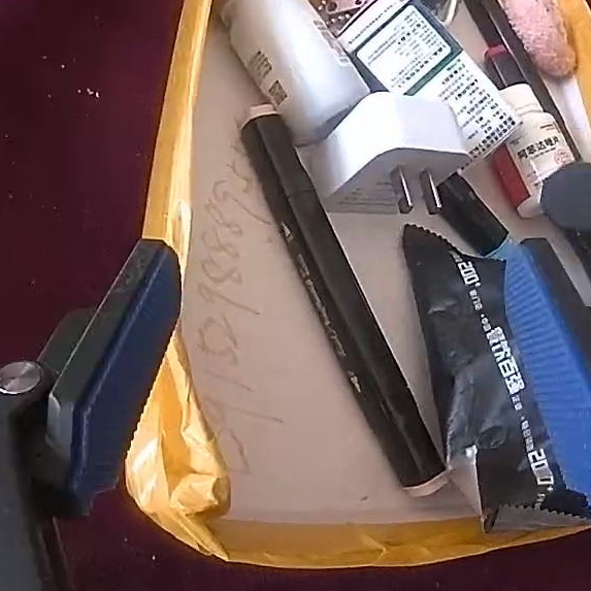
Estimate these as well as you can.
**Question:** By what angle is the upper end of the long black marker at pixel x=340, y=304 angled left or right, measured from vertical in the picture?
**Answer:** 25° left

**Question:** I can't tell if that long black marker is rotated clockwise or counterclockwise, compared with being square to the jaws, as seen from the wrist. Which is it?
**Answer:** counterclockwise

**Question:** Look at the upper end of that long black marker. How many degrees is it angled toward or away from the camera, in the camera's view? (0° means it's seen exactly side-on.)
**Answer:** 4° away from the camera

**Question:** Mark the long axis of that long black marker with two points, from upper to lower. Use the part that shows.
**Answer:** x=256, y=118 and x=430, y=486

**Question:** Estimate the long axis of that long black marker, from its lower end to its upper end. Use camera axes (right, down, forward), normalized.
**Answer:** (-0.40, -0.91, 0.10)

